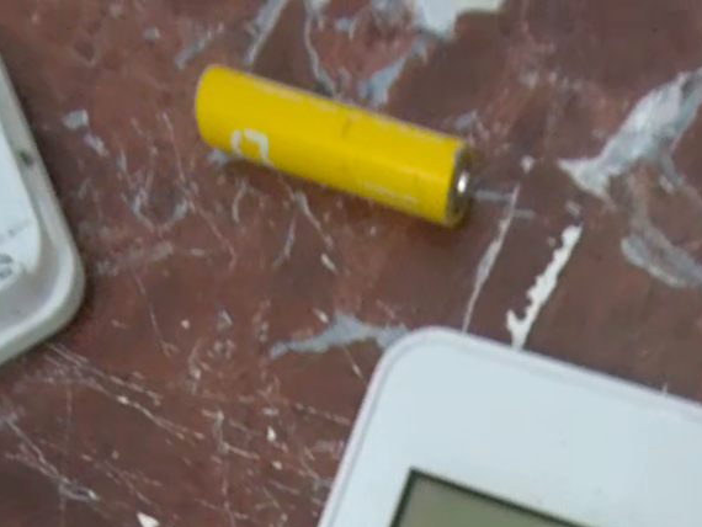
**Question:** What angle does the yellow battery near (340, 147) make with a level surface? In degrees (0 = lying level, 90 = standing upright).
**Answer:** 0 degrees.

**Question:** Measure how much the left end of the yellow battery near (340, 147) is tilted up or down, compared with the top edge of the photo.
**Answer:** Up by 19 degrees.

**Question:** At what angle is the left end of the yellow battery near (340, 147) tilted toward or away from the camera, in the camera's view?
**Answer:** Away by 27 degrees.

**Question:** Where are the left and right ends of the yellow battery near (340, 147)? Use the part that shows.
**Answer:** (196, 99) and (472, 192)

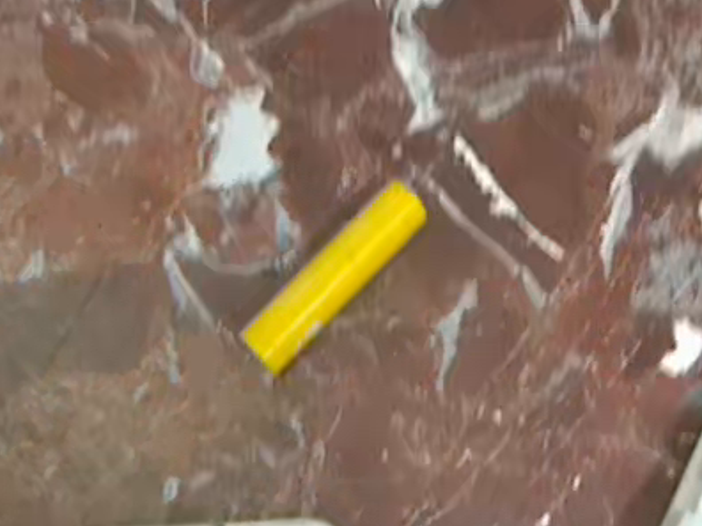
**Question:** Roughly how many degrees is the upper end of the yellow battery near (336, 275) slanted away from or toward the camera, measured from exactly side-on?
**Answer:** Away by 9 degrees.

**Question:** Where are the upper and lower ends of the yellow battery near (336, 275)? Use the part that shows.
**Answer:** (414, 195) and (256, 356)

